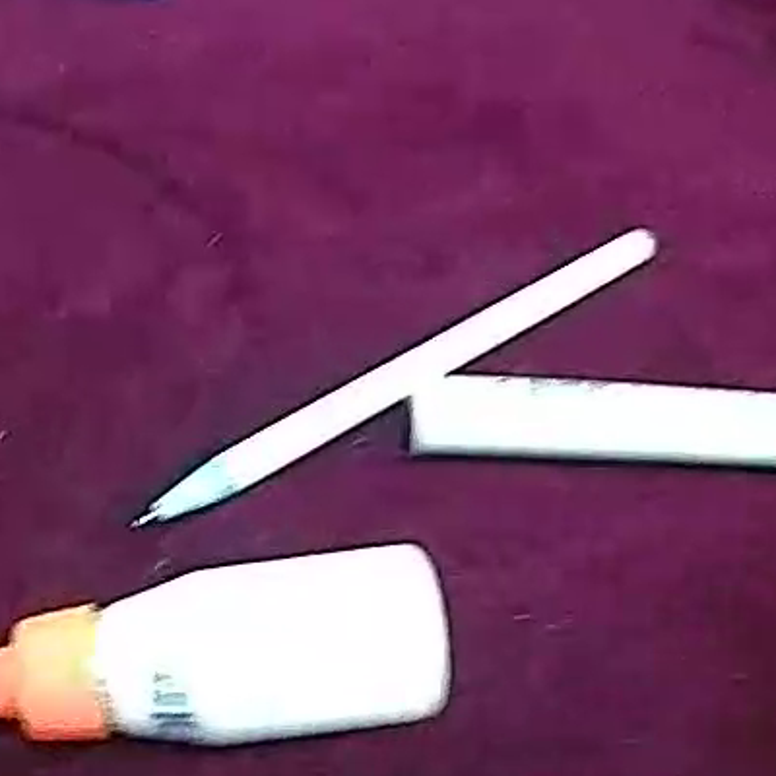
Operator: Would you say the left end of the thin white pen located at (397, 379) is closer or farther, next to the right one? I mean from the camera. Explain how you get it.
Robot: Ends: left (140, 524); right (653, 237)
Axis, right to left (right, down, forward): [-0.72, 0.40, -0.57]
Result: Closer
